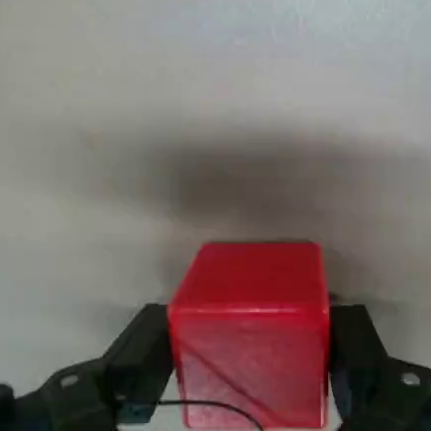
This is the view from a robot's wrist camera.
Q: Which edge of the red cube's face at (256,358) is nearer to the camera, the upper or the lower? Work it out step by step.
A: Normal (right, down, forward): [-0.18, 0.34, -0.92]
Result: The upper edge.
